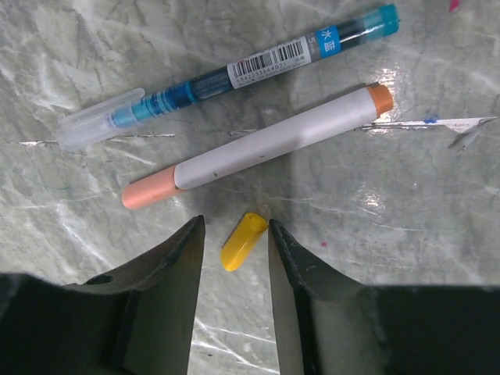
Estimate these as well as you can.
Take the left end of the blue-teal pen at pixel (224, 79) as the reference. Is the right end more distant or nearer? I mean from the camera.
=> nearer
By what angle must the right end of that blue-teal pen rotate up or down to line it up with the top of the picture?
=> turn it down by 19 deg
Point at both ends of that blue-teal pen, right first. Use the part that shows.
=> (398, 19) and (57, 139)
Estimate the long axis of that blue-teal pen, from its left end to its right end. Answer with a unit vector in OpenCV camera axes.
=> [0.94, -0.24, -0.24]
